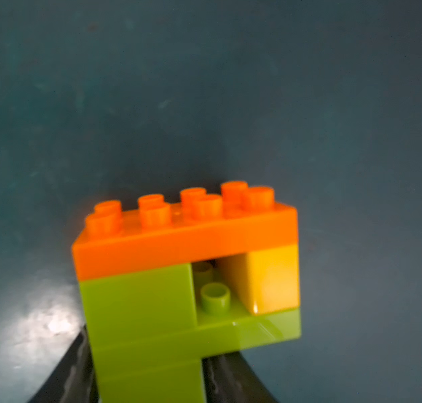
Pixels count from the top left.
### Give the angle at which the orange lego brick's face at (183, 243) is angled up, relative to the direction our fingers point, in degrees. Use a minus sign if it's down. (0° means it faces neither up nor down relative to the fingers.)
20

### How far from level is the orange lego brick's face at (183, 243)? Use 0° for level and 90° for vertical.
2°.

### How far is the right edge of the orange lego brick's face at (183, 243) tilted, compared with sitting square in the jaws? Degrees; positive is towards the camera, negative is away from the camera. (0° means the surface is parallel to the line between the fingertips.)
-6

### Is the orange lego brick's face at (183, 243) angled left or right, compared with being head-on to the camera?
Right.

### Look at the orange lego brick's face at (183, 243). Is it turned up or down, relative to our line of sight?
Down.

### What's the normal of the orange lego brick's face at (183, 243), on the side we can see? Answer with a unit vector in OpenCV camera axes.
(0.35, 0.13, -0.93)

